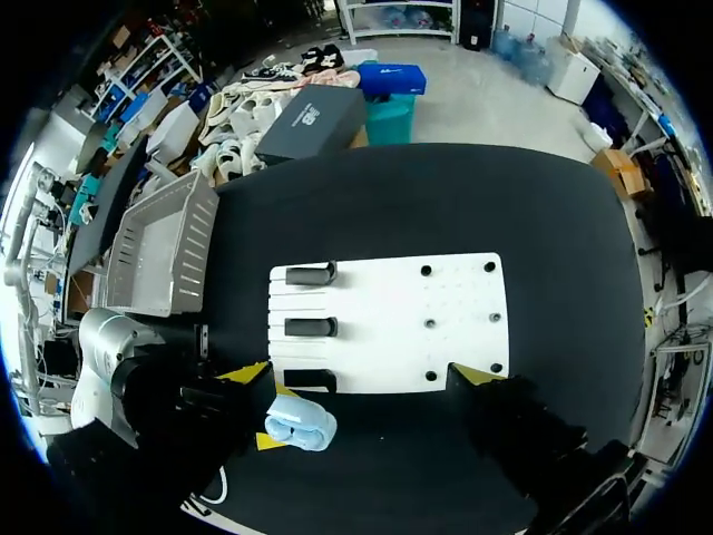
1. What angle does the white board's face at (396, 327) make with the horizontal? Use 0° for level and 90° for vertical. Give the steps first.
Normal (right, down, forward): [-0.18, -0.25, -0.95]
Up: [-0.18, -0.26, -0.95]
Result: 0 degrees
